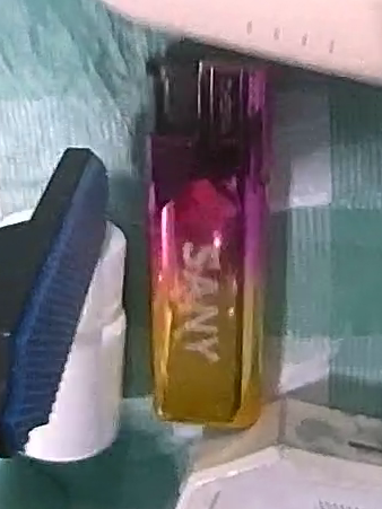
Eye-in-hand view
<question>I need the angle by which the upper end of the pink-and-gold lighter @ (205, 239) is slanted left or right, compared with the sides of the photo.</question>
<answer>0 deg</answer>
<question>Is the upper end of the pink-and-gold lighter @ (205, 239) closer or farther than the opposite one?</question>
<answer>Closer</answer>
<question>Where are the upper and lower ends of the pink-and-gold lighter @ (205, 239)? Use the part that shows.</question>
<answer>(207, 46) and (205, 430)</answer>
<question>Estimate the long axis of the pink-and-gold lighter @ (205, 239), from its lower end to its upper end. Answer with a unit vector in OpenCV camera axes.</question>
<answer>(0.01, -0.92, -0.39)</answer>
